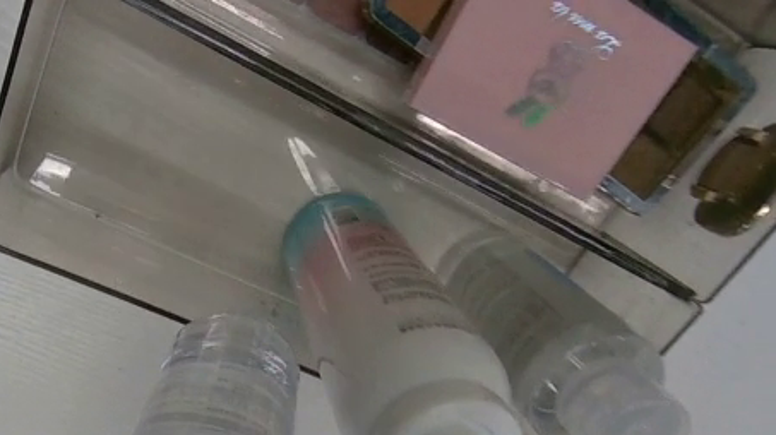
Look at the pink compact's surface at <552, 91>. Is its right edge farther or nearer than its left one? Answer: farther
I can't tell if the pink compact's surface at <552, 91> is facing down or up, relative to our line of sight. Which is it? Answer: down
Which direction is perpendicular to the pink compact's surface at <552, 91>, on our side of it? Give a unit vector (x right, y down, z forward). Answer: x=0.27, y=0.31, z=-0.91
